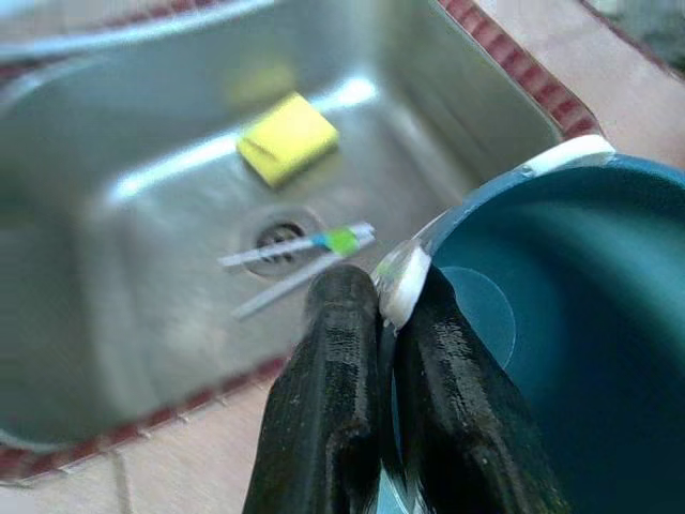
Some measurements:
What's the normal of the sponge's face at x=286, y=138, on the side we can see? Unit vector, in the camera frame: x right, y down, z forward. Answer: (-0.01, -0.20, -0.98)
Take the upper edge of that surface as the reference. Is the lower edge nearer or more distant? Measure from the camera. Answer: Nearer.
